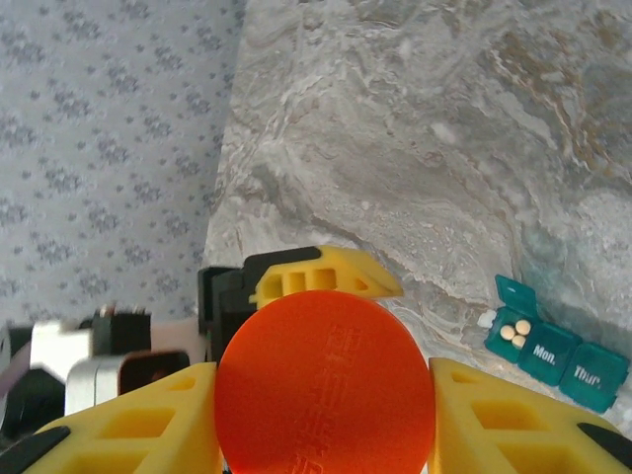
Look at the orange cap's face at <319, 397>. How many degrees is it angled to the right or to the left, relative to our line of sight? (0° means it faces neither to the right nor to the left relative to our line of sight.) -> 4° to the left
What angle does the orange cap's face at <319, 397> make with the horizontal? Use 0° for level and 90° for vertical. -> 43°
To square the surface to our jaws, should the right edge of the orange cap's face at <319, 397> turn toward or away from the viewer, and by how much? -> turn it 3° away from the viewer
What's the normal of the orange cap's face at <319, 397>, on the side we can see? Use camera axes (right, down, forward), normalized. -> x=-0.07, y=-0.17, z=-0.98
